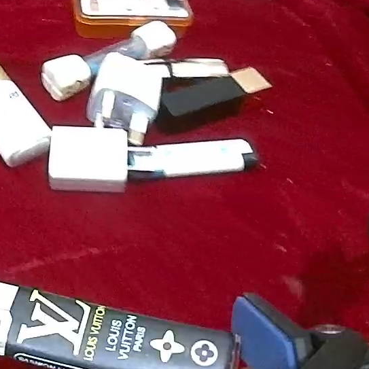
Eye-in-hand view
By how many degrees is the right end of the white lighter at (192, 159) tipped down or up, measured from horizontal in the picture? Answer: 5° up.
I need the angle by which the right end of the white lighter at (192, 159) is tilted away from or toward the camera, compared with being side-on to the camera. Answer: 22° away.
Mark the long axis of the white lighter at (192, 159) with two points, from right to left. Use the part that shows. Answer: (256, 154) and (127, 165)
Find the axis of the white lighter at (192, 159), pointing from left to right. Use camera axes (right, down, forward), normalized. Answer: (0.93, -0.09, 0.35)
